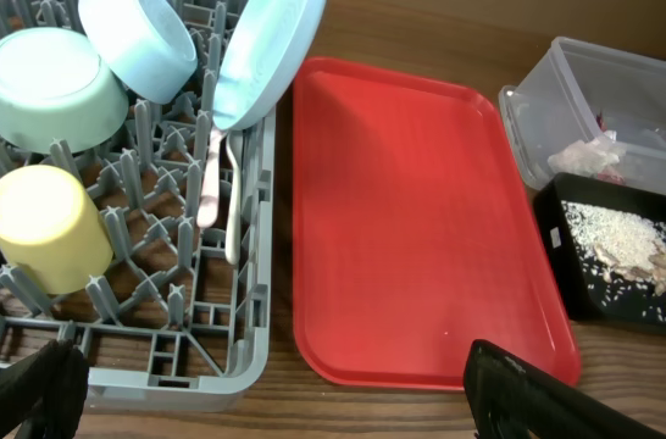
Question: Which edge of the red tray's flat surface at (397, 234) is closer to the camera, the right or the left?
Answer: Left.

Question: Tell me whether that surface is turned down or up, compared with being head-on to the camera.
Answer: Up.

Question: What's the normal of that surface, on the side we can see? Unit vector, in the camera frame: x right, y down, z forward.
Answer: x=0.33, y=-0.46, z=-0.82

